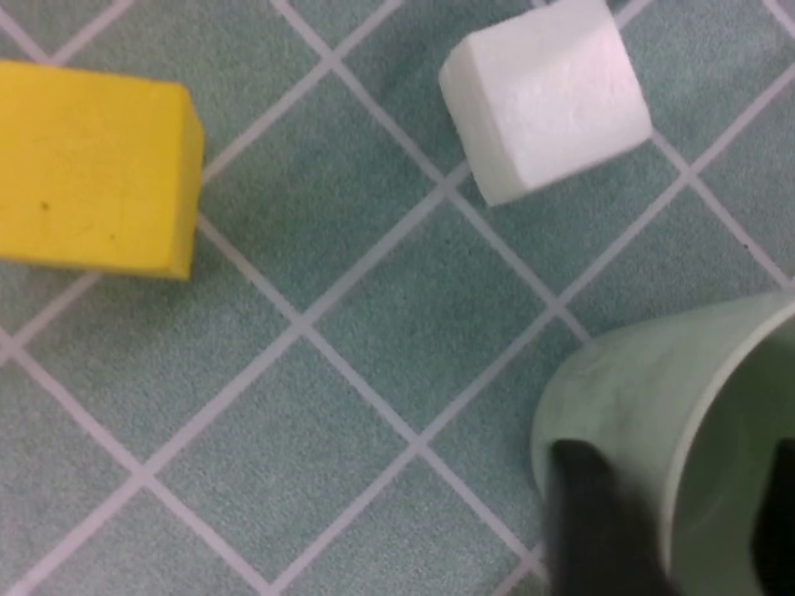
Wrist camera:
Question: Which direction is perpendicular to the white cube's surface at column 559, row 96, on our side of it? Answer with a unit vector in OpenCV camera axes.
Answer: (0.24, -0.04, -0.97)

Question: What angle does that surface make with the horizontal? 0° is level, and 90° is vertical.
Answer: 6°

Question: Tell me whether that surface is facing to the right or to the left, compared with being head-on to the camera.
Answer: to the right

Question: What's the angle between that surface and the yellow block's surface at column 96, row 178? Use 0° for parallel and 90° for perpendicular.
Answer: 7°

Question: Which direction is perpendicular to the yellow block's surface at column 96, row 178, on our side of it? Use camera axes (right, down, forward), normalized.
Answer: (0.13, -0.06, -0.99)

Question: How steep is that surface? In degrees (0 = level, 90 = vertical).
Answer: 2°

